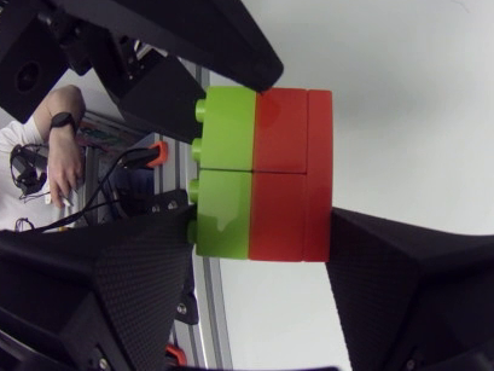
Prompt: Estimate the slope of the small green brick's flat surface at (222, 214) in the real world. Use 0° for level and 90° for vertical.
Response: 37 deg

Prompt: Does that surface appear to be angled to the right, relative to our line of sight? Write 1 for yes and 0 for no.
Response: 0

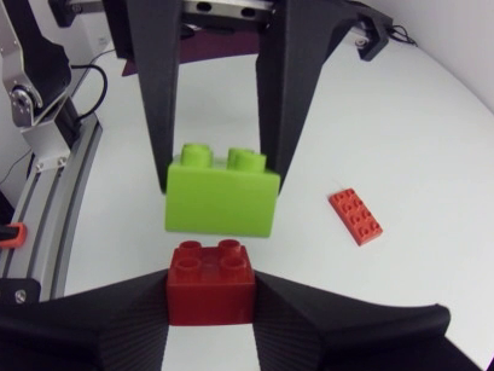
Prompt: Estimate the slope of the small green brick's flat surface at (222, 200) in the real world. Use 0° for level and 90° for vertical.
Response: 53 deg

